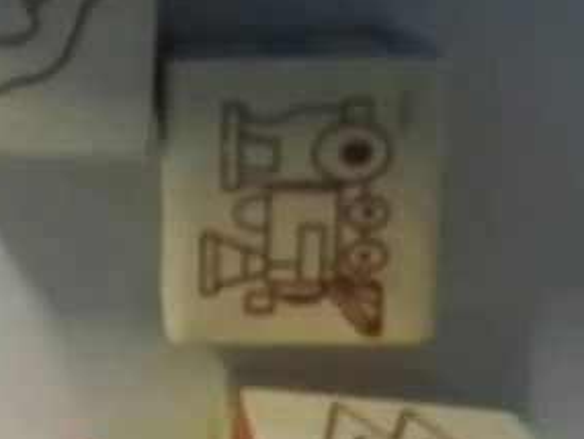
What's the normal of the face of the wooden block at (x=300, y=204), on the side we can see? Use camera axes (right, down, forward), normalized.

x=0.09, y=0.26, z=-0.96

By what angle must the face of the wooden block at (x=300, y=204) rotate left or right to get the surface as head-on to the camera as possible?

turn it left by 6°

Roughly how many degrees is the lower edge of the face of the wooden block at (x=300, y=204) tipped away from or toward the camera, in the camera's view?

away by 14°

